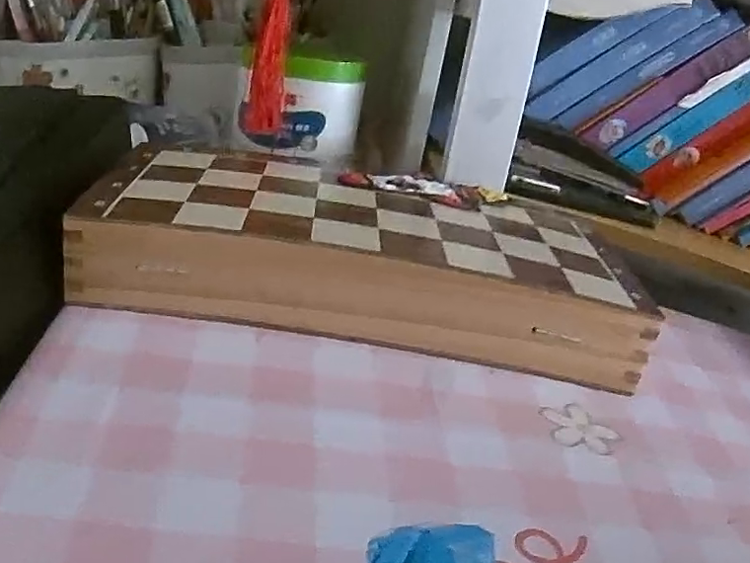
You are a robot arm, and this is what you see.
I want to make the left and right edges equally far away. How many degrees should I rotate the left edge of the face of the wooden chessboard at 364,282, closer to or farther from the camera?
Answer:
turn it farther from the camera by 2 deg
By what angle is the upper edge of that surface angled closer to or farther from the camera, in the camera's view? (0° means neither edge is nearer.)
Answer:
closer by 18 deg
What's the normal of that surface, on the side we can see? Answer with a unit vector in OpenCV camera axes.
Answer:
x=0.04, y=0.31, z=-0.95
